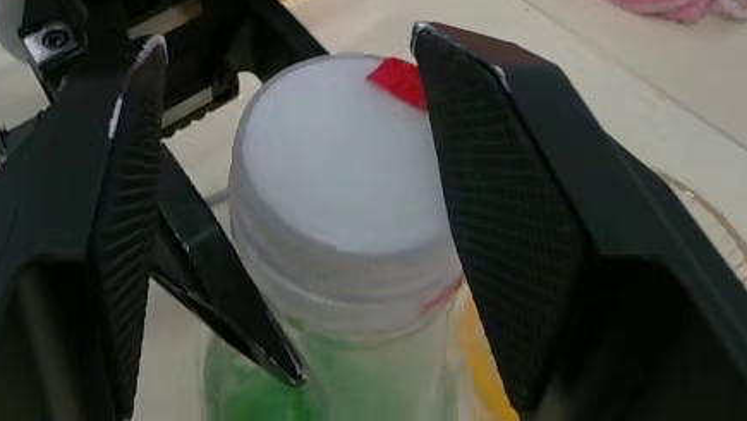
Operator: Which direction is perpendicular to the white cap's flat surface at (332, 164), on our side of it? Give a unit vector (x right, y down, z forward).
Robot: (0.17, -0.46, -0.87)
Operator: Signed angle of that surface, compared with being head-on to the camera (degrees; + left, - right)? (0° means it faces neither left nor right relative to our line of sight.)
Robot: -8
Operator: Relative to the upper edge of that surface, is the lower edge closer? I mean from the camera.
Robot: Yes
